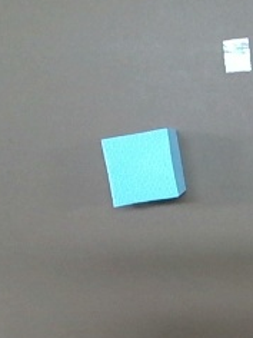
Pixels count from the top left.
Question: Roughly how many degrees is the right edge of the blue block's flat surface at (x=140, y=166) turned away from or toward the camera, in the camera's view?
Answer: Toward the camera by 13°.

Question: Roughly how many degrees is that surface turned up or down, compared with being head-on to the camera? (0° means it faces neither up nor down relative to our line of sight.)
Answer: Down by 5°.

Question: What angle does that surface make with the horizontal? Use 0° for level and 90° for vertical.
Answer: 2°.

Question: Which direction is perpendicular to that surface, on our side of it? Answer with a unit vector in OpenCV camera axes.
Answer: x=-0.24, y=0.09, z=-0.97

